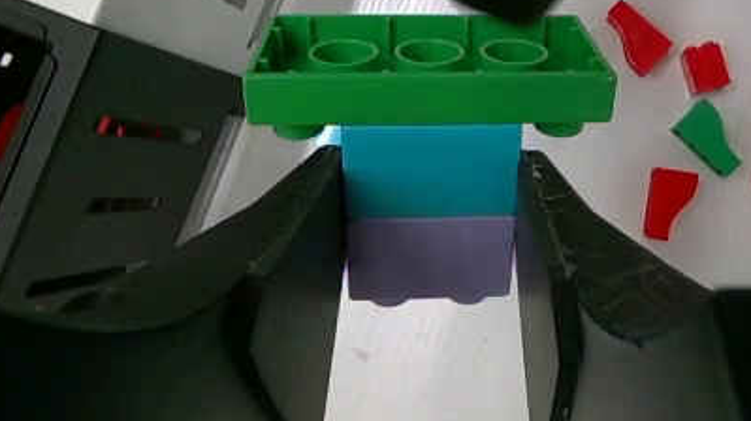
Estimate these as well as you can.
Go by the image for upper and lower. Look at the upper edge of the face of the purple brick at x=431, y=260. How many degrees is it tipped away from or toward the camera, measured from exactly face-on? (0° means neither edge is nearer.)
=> 37° toward
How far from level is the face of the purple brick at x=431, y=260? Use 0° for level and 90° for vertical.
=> 33°
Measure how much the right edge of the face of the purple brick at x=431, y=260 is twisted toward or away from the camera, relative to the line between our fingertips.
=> 3° away
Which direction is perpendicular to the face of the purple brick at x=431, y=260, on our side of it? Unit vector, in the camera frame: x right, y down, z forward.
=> (-0.05, 0.55, -0.84)
